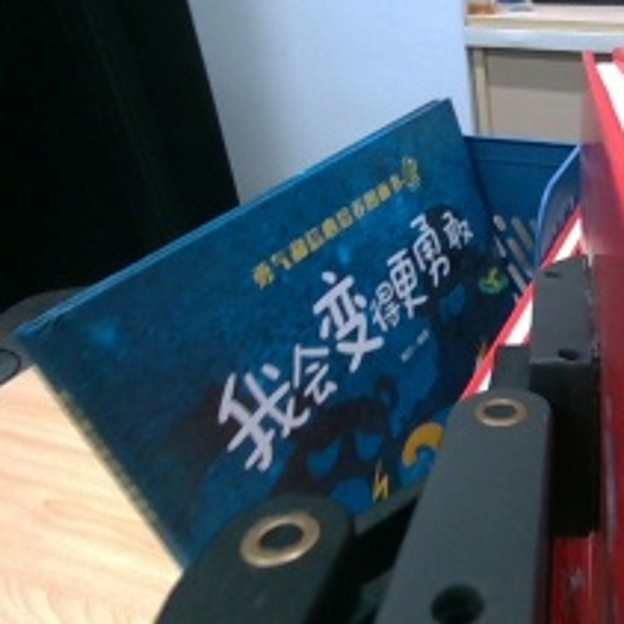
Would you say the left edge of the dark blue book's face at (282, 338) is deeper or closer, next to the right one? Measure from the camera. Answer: Closer.
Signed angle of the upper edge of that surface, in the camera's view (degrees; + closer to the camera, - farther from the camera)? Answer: 0
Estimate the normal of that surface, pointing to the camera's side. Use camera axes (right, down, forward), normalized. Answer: [0.70, -0.02, -0.72]
